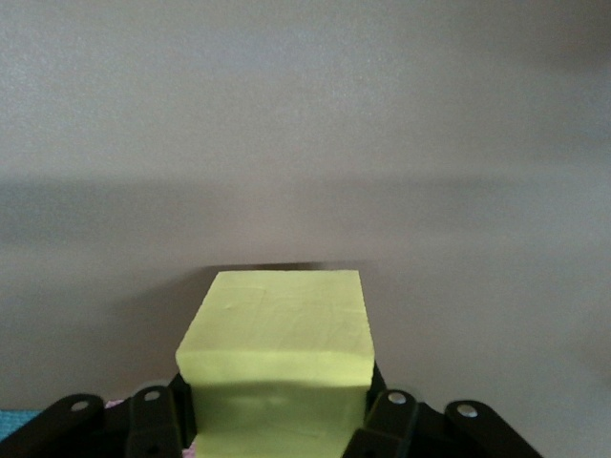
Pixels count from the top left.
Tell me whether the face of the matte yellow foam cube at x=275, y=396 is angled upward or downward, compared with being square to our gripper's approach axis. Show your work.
Normal (right, down, forward): [-0.07, 0.29, -0.96]
Fingers: [0.01, -0.08, 1.00]
Result: Downward.
